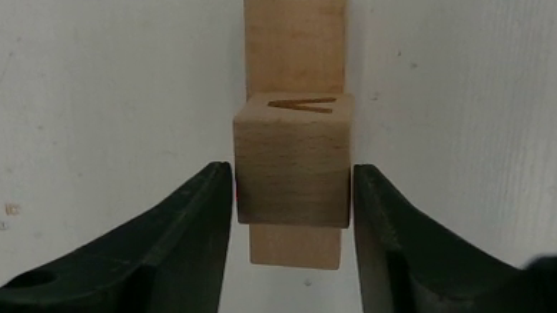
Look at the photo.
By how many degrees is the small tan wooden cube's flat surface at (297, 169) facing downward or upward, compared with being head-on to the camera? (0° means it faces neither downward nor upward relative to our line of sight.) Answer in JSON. {"direction": "down", "degrees": 16}
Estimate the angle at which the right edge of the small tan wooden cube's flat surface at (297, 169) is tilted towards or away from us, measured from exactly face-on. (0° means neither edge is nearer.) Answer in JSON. {"direction": "towards", "degrees": 7}
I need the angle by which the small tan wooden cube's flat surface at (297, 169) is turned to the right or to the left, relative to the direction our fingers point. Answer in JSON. {"direction": "left", "degrees": 6}
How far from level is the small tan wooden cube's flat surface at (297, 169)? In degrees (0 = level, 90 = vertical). 5°
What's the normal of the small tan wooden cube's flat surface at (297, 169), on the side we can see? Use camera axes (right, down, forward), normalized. (-0.14, 0.26, -0.96)
